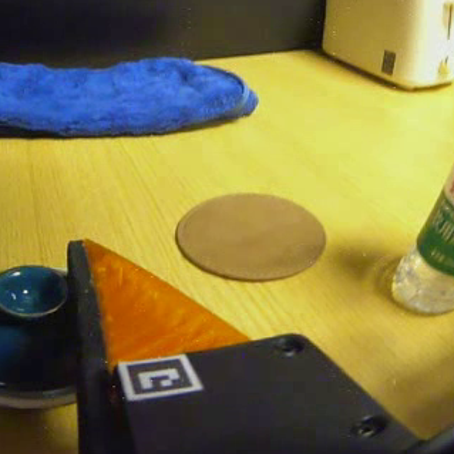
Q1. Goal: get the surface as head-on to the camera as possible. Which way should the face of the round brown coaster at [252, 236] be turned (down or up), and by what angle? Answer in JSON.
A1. {"turn": "down", "degrees": 49}

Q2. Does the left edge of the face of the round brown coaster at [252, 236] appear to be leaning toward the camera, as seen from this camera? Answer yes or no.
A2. yes

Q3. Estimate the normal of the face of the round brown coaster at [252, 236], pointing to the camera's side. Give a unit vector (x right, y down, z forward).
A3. [0.14, -0.76, -0.63]

